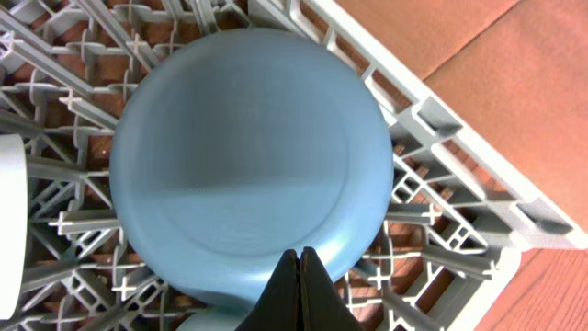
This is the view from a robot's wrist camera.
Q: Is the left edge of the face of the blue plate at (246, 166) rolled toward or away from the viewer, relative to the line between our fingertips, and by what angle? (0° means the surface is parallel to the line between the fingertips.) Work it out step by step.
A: Normal (right, down, forward): x=0.03, y=-0.15, z=-0.99
Line between the fingertips: x=1.00, y=0.01, z=0.00
Result: 2 degrees toward.
